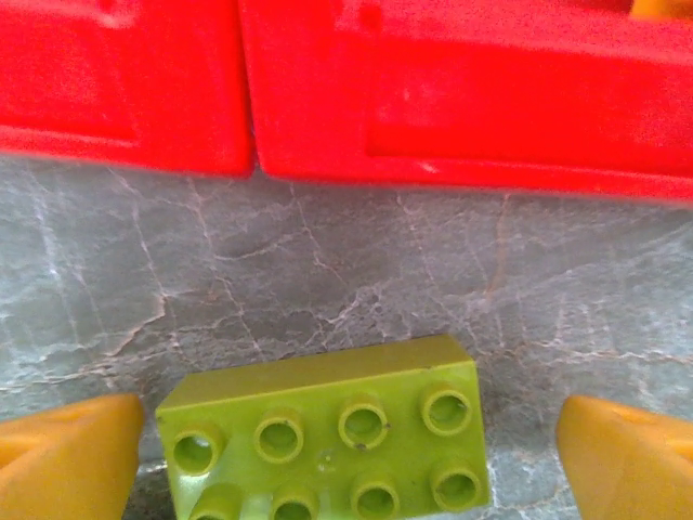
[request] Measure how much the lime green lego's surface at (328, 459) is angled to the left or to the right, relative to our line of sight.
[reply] 0 degrees.
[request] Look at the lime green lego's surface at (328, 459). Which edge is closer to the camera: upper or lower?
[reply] Upper.
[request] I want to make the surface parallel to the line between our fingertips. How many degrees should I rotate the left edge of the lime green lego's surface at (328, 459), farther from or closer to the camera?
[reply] Turn it 2 degrees farther from the camera.
